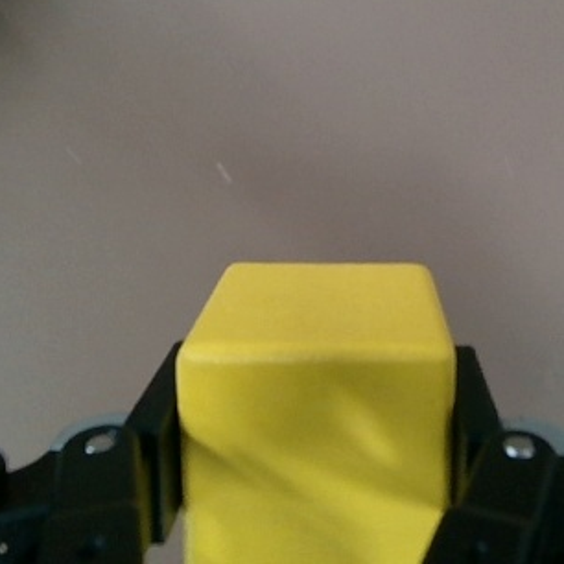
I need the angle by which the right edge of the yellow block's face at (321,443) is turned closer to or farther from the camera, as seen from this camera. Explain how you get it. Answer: Normal (right, down, forward): [-0.13, 0.31, -0.94]
Result: 5° closer
